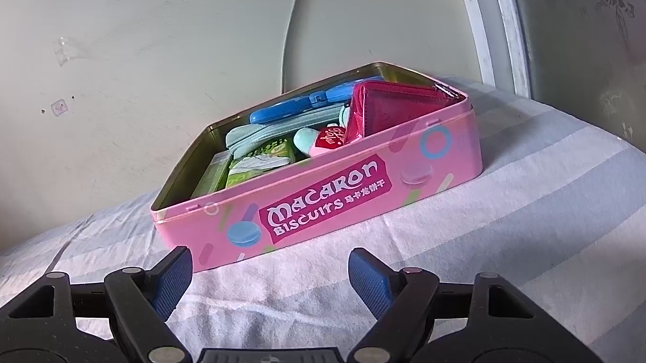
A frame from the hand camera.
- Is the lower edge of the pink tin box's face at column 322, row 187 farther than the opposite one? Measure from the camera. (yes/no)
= yes
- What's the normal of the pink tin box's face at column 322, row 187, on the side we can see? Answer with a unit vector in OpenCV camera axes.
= x=0.11, y=0.41, z=-0.90
